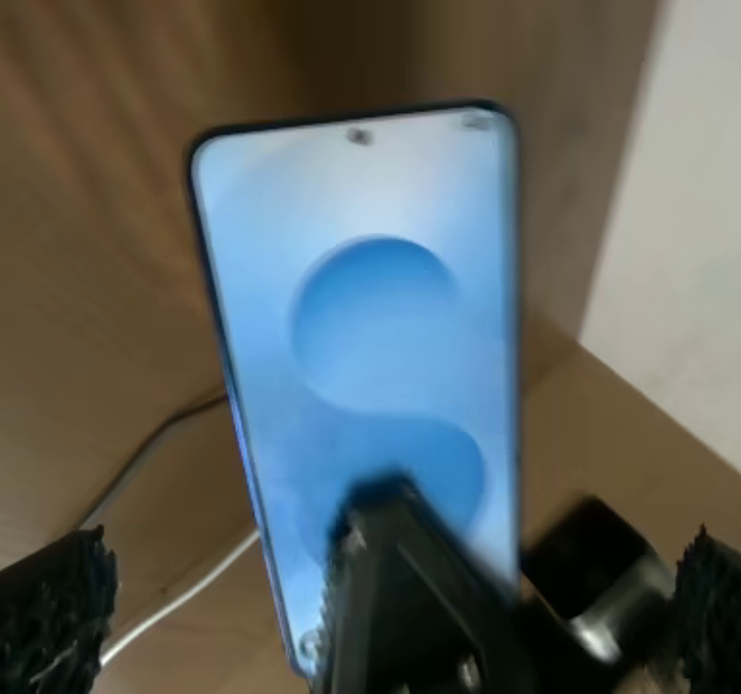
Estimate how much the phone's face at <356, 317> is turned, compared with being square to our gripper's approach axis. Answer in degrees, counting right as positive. 18
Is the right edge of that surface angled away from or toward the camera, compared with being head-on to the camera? away from the camera
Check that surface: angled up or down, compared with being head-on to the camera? down
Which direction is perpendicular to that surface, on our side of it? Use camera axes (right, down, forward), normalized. (0.26, 0.37, -0.89)
